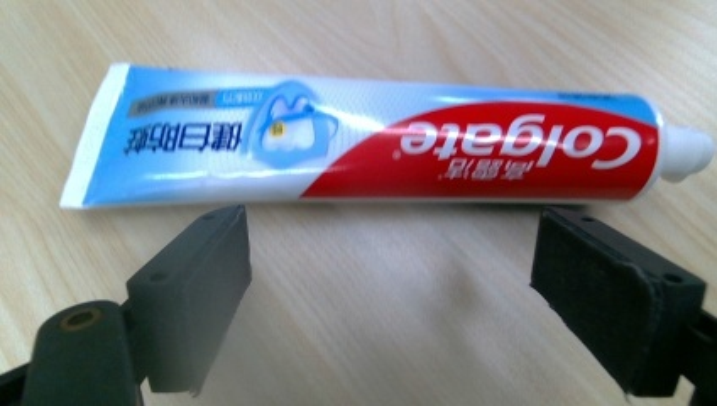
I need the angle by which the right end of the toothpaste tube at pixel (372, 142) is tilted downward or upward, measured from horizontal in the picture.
3 deg downward
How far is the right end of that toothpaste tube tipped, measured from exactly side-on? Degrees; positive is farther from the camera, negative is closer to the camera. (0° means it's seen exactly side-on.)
-3
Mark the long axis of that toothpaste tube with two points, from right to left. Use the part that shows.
(711, 160) and (53, 126)
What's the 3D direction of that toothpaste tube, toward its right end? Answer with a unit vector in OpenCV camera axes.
x=1.00, y=0.06, z=-0.05
